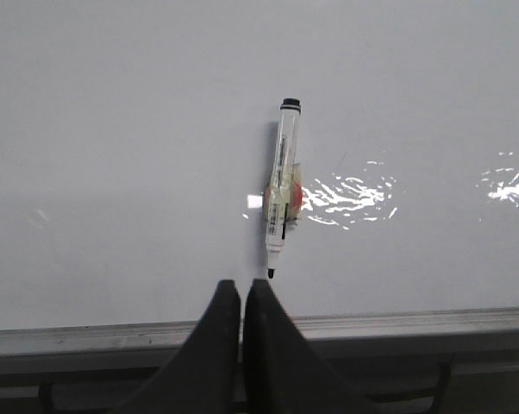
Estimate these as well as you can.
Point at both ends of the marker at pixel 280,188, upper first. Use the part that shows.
290,98 and 270,278

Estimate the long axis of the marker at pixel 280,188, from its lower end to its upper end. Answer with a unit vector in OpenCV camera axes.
(0.11, -0.99, -0.02)

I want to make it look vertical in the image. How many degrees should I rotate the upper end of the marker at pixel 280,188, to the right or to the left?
turn it 6 deg left

